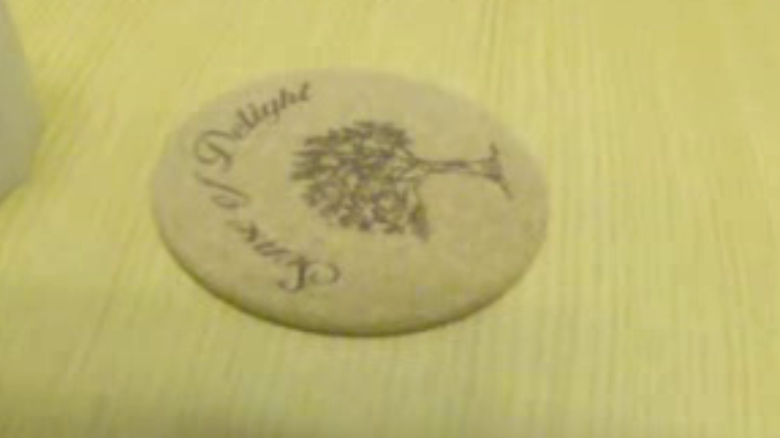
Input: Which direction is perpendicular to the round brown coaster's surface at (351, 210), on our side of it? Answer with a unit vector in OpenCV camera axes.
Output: x=0.11, y=-0.66, z=-0.75
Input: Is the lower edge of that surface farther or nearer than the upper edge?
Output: nearer
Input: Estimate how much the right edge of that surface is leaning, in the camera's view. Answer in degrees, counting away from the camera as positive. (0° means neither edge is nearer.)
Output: 5
